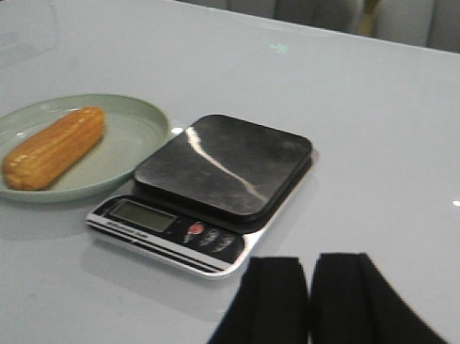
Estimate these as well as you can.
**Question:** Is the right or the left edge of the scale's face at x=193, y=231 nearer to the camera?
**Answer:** The right edge

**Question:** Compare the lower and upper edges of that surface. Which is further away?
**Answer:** The upper edge

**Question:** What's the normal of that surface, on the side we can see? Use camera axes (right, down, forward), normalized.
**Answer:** (-0.08, -0.75, -0.66)

